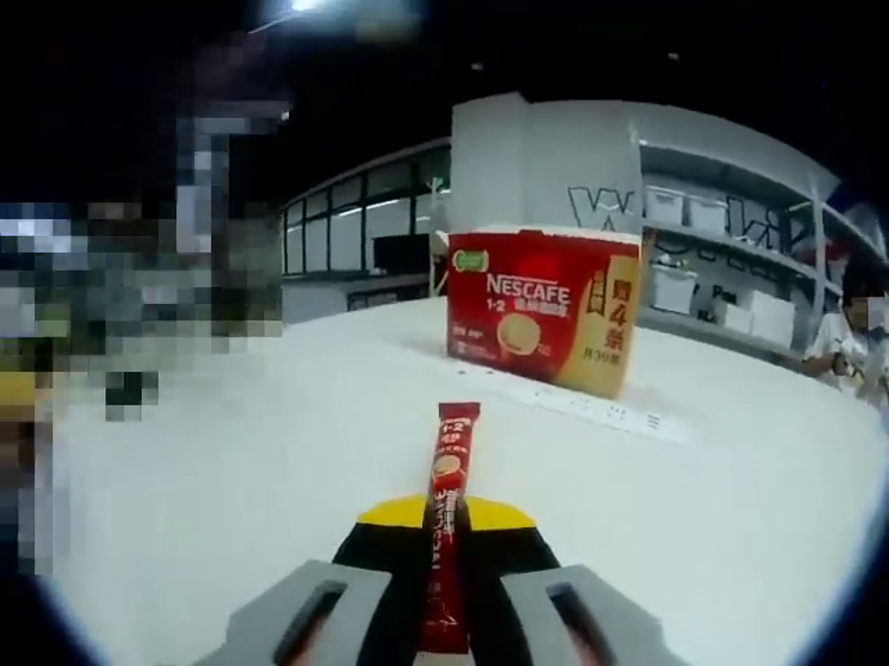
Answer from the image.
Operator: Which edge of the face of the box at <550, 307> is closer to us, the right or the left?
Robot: the right edge
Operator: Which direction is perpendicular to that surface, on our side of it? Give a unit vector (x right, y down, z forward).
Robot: (-0.53, 0.20, -0.82)
